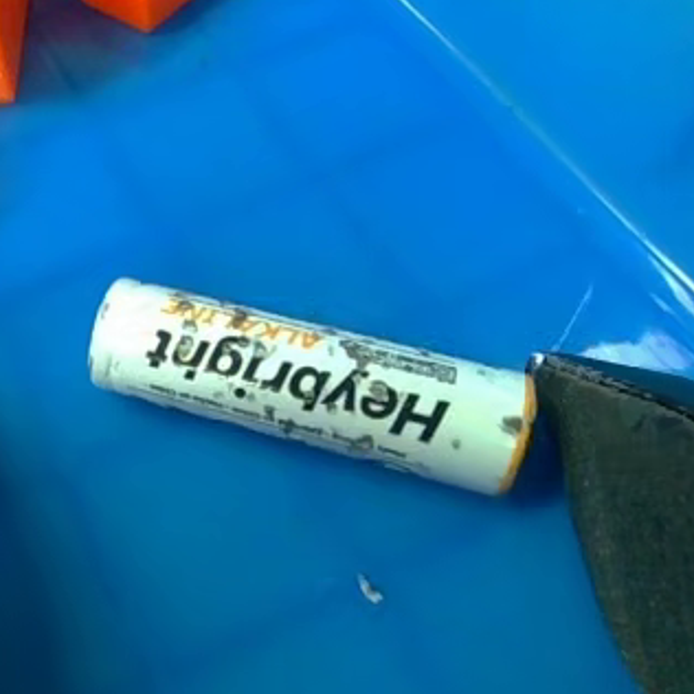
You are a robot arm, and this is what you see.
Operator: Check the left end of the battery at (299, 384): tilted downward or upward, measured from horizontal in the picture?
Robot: Up
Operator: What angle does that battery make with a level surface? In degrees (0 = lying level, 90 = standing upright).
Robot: 0°
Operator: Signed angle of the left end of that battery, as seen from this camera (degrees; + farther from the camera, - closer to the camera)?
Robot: 2
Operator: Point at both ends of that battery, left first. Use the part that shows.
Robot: (94, 327) and (527, 446)
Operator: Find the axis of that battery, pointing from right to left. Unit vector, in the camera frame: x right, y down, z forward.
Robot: [-0.97, -0.26, 0.00]
